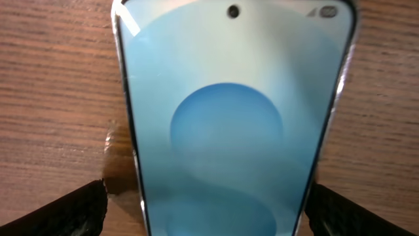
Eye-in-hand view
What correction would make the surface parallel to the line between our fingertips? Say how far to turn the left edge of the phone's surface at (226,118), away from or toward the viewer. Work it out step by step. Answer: Normal (right, down, forward): (-0.04, 0.42, -0.91)
Line between the fingertips: (1.00, 0.01, 0.00)
Result: Turn it toward the viewer by 2 deg.
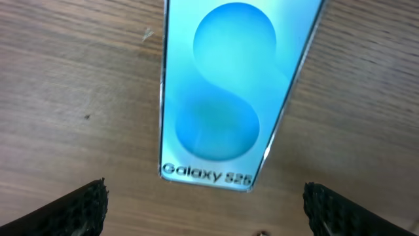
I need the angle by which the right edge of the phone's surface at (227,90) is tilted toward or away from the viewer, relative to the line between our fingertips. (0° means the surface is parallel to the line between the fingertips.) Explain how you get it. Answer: Normal (right, down, forward): (-0.05, 0.51, -0.86)
Line between the fingertips: (1.00, 0.01, 0.00)
Result: Toward by 2 deg.
